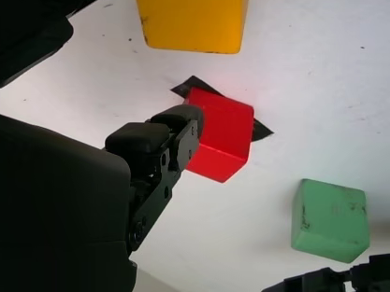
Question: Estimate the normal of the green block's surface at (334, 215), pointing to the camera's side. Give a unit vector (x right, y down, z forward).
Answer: [0.01, -0.50, -0.87]

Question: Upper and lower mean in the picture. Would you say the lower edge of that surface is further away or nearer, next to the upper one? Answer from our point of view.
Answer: Nearer.

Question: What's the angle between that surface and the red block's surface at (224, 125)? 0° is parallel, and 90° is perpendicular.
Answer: 17°.

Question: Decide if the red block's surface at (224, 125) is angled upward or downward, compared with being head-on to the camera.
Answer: Upward.

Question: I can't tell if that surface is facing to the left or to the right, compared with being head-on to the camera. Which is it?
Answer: To the right.

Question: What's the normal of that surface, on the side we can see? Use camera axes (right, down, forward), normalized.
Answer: [0.30, -0.43, -0.85]

